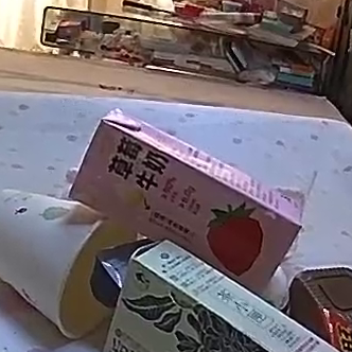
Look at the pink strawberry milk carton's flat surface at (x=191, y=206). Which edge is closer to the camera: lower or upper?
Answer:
upper
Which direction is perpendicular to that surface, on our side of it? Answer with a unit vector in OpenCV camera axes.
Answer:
[-0.16, 0.24, -0.96]
